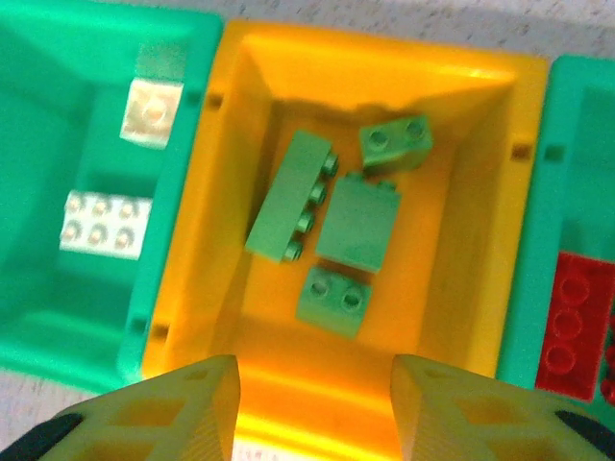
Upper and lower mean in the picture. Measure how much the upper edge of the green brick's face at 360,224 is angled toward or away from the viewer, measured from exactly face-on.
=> away from the viewer by 6 deg
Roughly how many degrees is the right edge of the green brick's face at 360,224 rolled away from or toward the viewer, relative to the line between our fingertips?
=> toward the viewer by 7 deg
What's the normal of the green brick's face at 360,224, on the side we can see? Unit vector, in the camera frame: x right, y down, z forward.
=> x=-0.13, y=-0.09, z=-0.99
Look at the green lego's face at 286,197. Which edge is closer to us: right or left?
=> the right edge
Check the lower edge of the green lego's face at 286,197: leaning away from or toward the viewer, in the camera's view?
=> toward the viewer
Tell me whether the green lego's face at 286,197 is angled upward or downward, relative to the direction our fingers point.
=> upward
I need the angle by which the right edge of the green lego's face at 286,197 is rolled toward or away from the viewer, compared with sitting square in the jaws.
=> toward the viewer by 5 deg
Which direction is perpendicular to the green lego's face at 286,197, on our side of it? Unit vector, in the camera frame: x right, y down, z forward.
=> x=-0.11, y=-0.08, z=-0.99
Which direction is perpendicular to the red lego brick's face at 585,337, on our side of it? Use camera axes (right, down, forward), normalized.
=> x=-0.20, y=-0.05, z=-0.98
